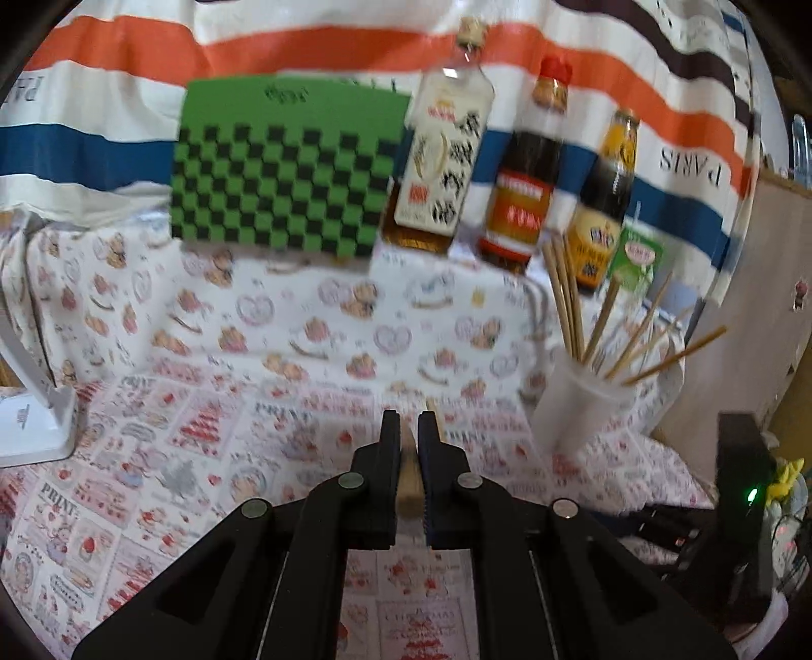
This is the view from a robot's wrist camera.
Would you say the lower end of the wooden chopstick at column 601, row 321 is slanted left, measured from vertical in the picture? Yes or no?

yes

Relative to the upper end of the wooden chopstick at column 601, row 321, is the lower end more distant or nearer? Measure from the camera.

more distant

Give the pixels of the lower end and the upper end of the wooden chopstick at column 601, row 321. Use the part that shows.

column 584, row 365 and column 617, row 277

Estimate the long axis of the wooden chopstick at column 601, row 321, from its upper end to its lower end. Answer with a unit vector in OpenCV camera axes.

x=0.22, y=0.61, z=0.76

